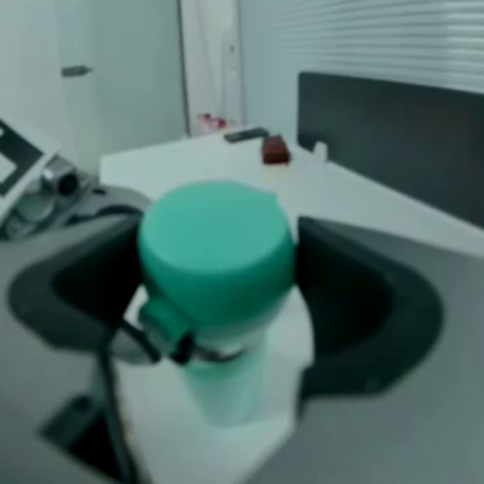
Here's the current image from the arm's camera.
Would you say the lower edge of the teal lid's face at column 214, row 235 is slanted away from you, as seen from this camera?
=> No.
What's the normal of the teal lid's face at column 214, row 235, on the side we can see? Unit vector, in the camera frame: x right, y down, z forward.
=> [0.07, -0.50, -0.86]
